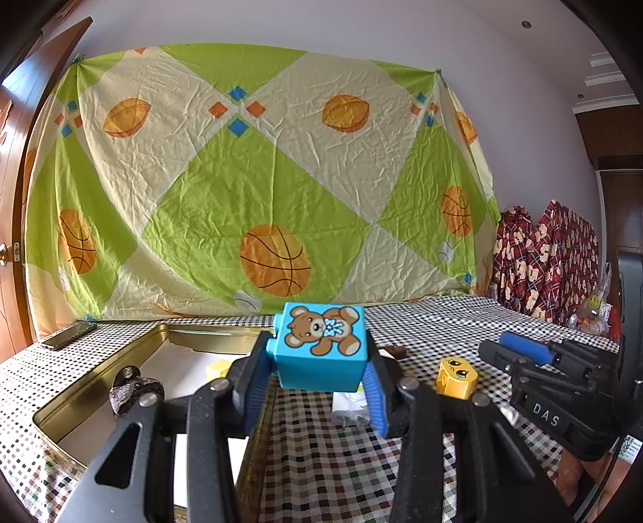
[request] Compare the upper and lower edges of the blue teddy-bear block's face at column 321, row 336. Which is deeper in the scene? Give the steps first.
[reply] Normal (right, down, forward): x=0.03, y=-0.77, z=-0.64
Result: the upper edge
